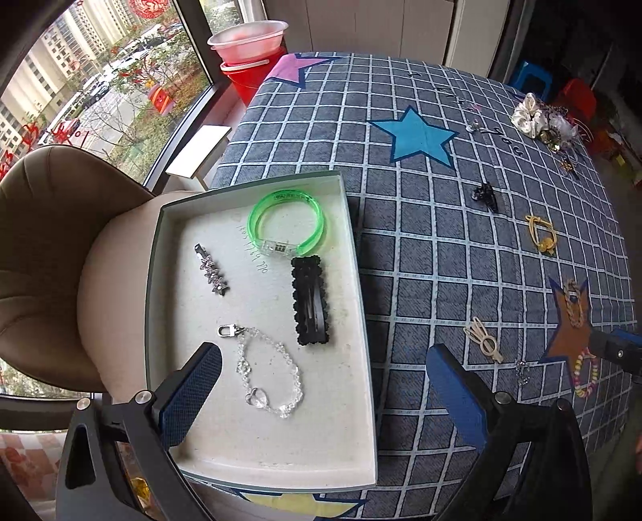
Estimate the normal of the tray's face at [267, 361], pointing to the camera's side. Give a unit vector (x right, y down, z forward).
[-0.08, -0.34, -0.94]
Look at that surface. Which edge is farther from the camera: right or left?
the left edge
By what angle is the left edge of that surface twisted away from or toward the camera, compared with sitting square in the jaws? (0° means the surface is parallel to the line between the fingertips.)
away from the camera by 5 degrees
